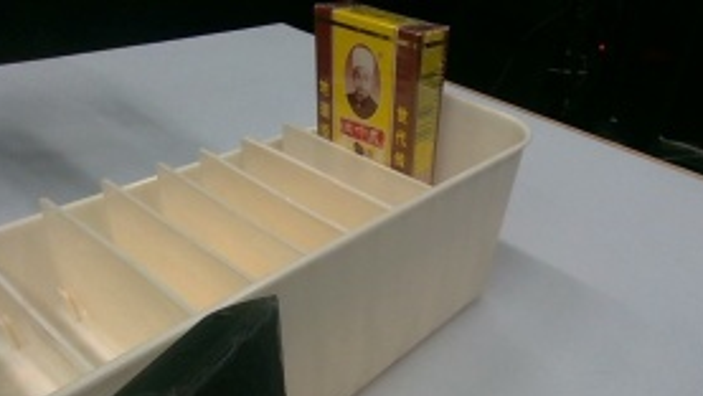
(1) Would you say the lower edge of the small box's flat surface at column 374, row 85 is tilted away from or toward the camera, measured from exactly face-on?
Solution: away from the camera
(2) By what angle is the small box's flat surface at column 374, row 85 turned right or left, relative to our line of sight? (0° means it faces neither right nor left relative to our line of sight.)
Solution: 39° left
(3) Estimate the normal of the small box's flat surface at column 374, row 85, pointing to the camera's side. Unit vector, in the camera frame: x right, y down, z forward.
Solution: [-0.64, 0.34, -0.69]
